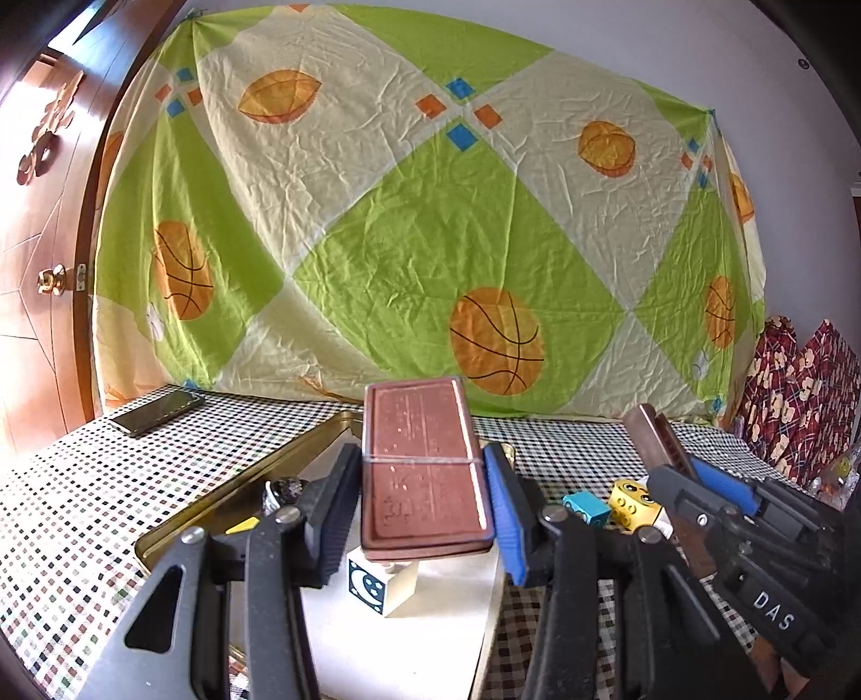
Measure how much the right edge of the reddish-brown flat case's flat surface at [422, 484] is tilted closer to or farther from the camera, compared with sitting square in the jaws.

Closer by 3 degrees.

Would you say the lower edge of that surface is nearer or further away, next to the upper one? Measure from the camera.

Nearer.

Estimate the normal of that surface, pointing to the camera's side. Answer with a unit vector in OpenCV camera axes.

[-0.01, -0.75, -0.66]

